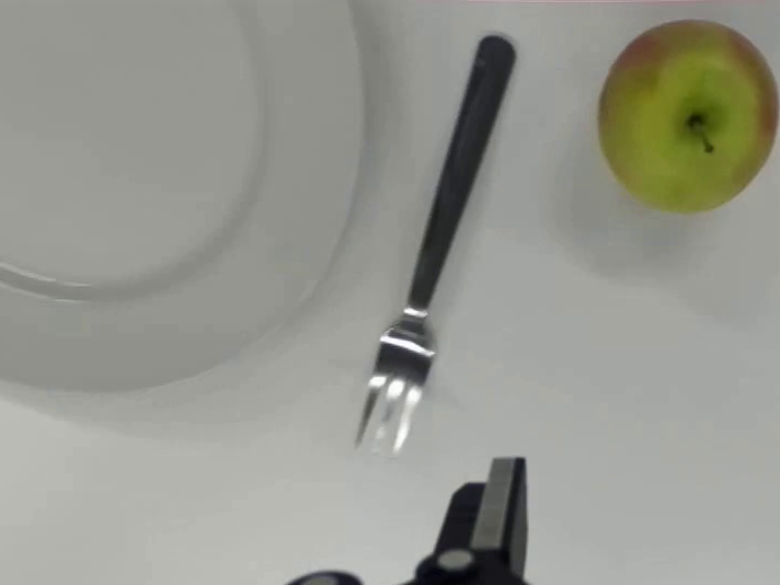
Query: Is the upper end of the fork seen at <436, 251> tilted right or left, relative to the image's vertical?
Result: right
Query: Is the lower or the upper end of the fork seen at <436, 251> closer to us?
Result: the upper end
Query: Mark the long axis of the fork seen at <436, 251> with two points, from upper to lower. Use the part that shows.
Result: <500, 36> and <376, 451>
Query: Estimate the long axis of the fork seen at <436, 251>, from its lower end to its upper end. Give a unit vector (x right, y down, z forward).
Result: x=0.27, y=-0.92, z=-0.29
